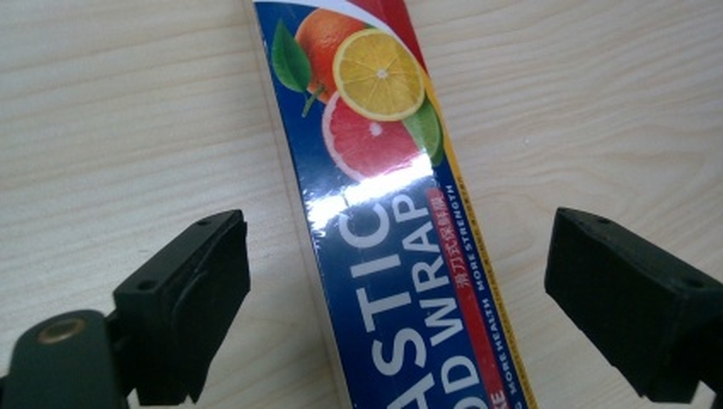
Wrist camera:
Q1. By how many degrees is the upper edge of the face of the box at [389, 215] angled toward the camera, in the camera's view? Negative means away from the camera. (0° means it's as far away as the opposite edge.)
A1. -12

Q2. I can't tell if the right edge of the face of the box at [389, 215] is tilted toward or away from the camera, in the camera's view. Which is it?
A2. away

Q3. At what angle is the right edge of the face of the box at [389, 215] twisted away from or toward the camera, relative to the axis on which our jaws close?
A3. 8° away

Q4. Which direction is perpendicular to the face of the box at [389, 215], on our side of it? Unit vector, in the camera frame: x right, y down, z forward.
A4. x=0.13, y=-0.23, z=-0.97

